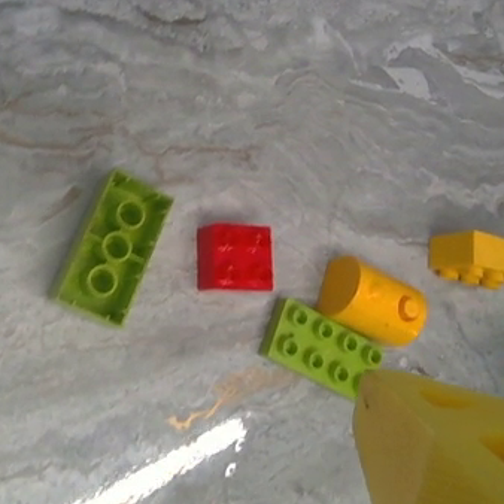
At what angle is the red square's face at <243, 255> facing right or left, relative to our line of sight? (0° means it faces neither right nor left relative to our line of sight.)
23 degrees right
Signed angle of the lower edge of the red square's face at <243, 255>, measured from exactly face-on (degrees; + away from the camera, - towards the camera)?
-5
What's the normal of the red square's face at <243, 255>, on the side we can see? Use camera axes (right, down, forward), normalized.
[0.40, -0.09, -0.91]
